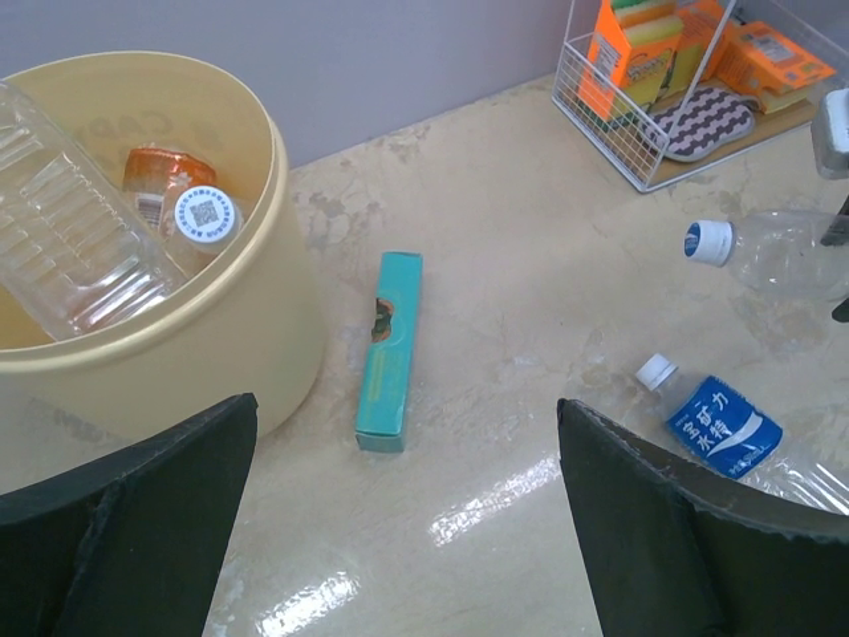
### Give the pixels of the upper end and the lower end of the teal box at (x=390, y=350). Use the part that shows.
(x=403, y=251) and (x=376, y=451)

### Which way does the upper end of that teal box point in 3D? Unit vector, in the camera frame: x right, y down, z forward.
(0.09, -0.86, 0.50)

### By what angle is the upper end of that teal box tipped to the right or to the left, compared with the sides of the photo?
8° right

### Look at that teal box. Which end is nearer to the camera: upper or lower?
Lower

